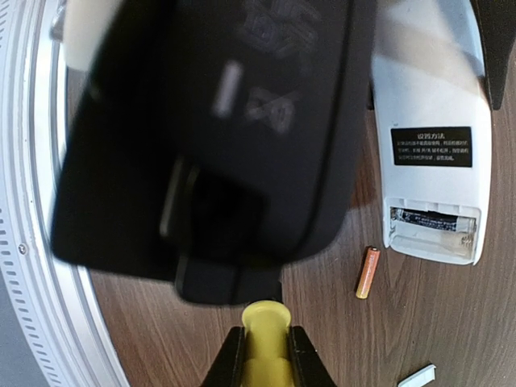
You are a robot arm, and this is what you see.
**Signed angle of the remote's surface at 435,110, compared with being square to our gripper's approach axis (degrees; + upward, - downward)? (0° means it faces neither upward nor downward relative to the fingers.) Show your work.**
Normal (right, down, forward): (-0.72, 0.36, -0.60)
Fingers: (0.02, -0.41, 0.91)
Result: -5

